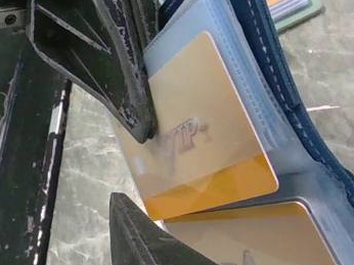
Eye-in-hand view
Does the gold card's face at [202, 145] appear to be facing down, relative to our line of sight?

Yes.

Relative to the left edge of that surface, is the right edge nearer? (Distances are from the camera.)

Yes.

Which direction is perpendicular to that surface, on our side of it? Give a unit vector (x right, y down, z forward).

x=-0.73, y=0.25, z=-0.64

